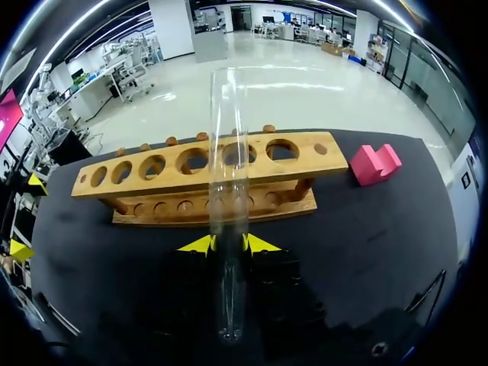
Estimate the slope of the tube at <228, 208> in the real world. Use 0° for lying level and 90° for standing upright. 28°
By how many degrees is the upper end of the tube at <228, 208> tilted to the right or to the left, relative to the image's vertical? 0°
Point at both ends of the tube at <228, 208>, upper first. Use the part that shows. <229, 68> and <230, 345>
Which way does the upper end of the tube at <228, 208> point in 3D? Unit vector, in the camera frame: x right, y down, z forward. (-0.01, -1.00, 0.06)
